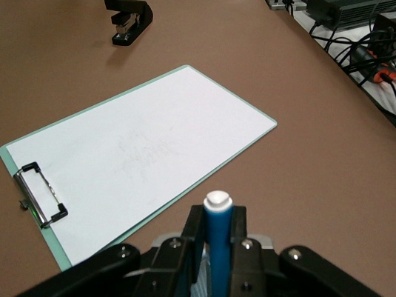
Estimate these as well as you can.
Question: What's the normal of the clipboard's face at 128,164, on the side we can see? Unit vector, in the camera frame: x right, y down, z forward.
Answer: x=-0.05, y=-0.67, z=-0.74

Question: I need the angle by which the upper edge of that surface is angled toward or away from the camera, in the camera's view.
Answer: 41 degrees away from the camera

